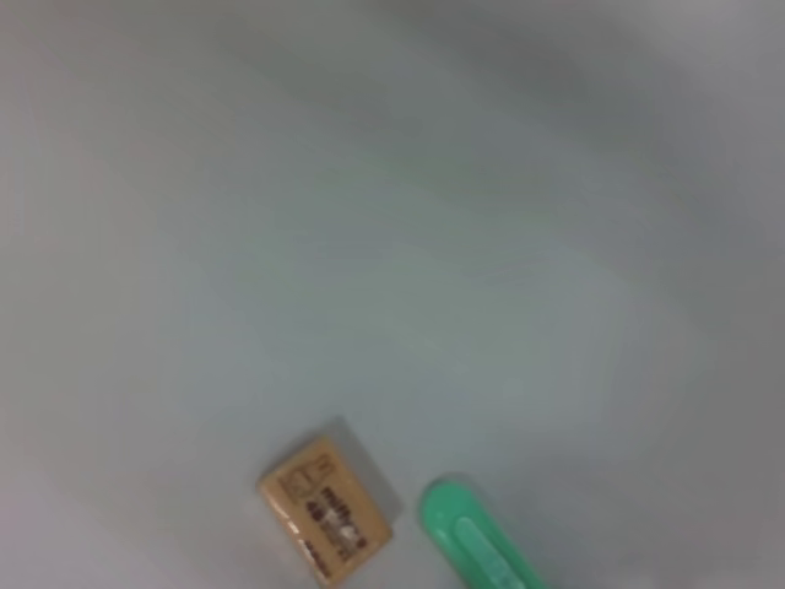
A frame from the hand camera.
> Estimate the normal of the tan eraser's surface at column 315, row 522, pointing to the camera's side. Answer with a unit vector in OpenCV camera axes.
[0.17, -0.26, -0.95]
